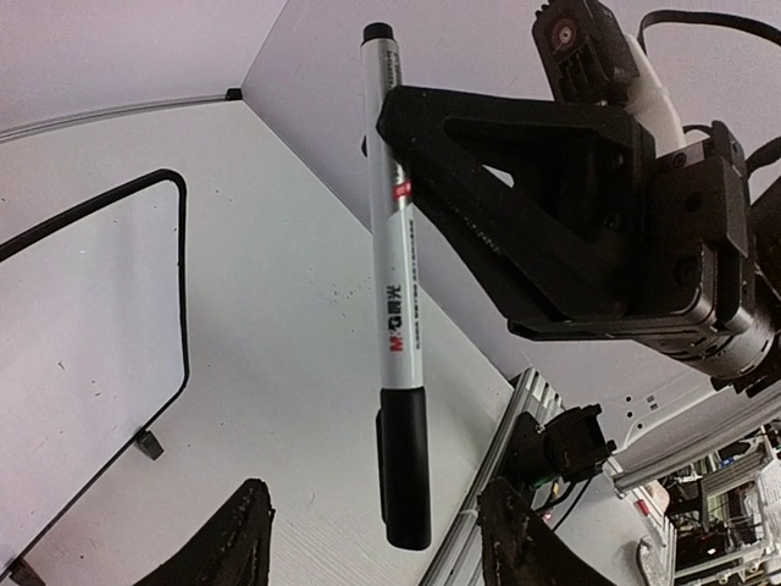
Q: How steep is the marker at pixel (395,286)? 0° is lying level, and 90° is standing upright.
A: 28°
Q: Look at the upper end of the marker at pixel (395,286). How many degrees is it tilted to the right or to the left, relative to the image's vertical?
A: To the left by 4°
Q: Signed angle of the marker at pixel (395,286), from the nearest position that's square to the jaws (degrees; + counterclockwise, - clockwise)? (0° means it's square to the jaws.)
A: 4
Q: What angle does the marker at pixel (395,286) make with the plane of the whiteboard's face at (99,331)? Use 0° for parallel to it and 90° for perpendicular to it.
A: 31°
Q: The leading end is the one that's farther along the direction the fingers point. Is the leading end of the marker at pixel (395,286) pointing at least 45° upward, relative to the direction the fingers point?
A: Yes
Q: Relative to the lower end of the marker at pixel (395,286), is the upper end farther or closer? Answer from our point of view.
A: Farther
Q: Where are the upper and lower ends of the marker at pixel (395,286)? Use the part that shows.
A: (374,23) and (411,550)
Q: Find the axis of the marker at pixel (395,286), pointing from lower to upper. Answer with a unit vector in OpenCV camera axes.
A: [-0.07, -0.99, 0.10]
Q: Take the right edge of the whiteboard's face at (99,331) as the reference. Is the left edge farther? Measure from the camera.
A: No
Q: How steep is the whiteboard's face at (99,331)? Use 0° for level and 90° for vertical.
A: 72°
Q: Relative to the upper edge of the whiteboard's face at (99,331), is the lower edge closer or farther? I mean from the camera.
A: Farther
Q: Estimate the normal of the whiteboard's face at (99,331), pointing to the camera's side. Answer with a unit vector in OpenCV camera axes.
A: [0.88, 0.45, -0.12]
